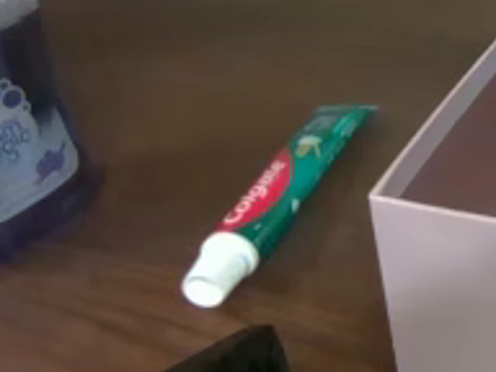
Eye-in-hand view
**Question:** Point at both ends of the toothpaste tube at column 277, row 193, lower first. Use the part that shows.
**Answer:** column 194, row 303 and column 353, row 93

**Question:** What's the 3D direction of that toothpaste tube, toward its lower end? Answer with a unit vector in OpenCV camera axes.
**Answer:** (-0.41, 0.56, -0.72)

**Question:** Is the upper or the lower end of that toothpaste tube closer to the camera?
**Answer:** The lower end.

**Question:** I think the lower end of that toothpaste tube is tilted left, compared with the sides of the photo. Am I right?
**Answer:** Yep.

